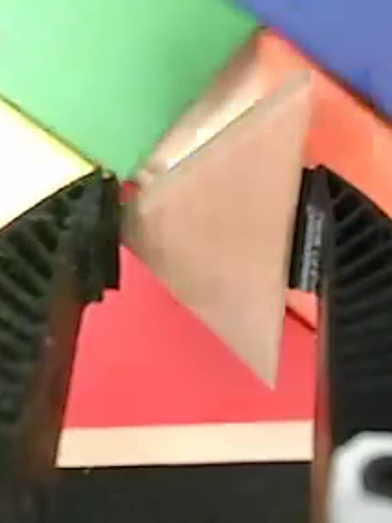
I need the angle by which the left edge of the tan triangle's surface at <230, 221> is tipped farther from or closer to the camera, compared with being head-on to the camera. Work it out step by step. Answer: Normal (right, down, forward): [0.01, 0.51, -0.86]
Result: 3° closer.
